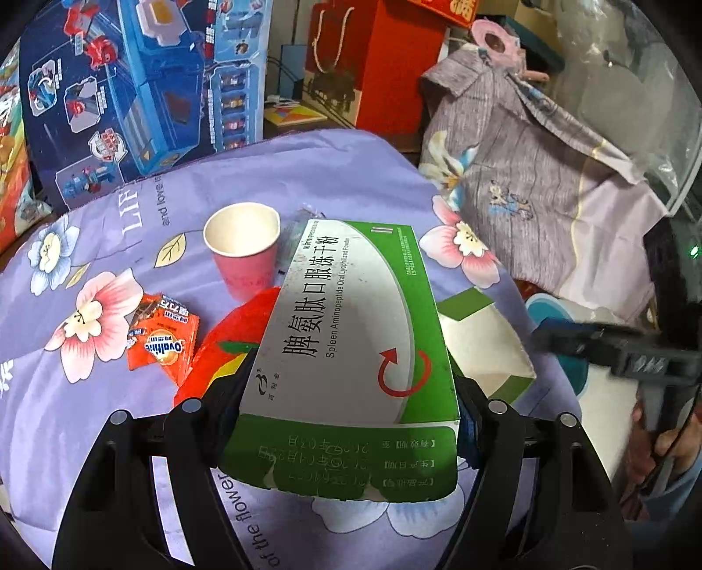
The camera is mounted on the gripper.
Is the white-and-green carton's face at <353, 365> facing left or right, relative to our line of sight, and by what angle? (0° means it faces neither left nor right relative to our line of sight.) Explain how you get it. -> Normal (right, down, forward): x=0.01, y=-0.77, z=-0.63
Result: 2° right
